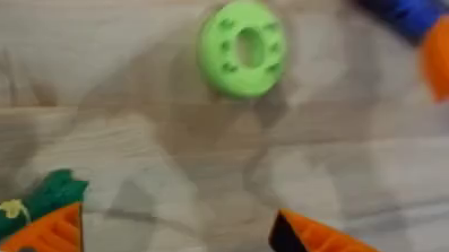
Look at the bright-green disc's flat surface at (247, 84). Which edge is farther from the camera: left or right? right
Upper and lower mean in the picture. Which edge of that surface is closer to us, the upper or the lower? lower
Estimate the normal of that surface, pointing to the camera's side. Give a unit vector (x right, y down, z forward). (0.63, -0.14, -0.77)
